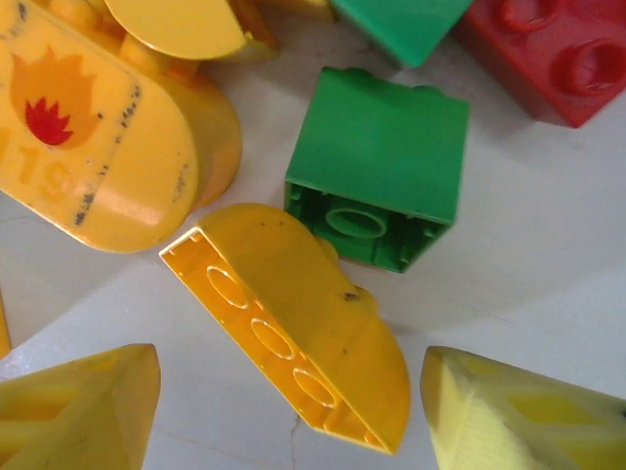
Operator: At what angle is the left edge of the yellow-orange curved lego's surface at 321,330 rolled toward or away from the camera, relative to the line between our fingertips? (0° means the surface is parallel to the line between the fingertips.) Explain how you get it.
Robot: Normal (right, down, forward): (0.61, -0.26, -0.75)
Line between the fingertips: (1.00, 0.00, 0.06)
Result: toward by 34 degrees
